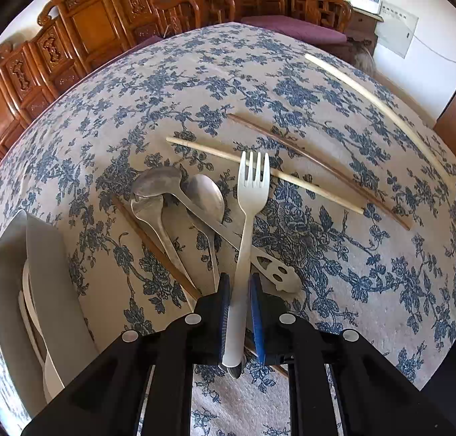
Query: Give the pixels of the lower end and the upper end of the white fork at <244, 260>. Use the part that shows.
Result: <231, 367> and <256, 152>
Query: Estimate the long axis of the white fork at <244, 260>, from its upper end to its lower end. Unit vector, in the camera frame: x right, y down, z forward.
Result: x=-0.15, y=0.82, z=-0.55
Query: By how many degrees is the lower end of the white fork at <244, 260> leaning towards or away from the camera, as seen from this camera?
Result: 30 degrees towards the camera.
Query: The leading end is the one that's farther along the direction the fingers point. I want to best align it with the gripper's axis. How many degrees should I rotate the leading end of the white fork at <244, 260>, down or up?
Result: Turn it 44 degrees down.
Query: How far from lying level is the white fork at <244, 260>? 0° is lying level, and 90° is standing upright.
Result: 11 degrees.
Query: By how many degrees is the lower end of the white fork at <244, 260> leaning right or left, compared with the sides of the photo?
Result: 7 degrees left.
